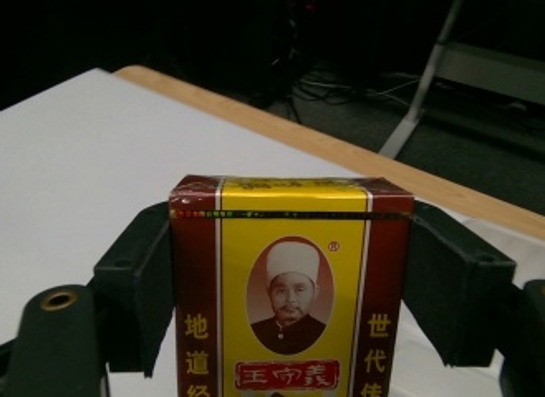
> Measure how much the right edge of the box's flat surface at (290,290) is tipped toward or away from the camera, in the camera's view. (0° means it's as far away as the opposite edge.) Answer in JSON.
{"direction": "away", "degrees": 8}
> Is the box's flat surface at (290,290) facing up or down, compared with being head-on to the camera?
Down
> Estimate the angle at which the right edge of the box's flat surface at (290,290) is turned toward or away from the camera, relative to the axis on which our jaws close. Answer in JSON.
{"direction": "away", "degrees": 2}
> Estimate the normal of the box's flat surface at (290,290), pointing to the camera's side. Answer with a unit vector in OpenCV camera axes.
x=0.08, y=0.20, z=-0.98
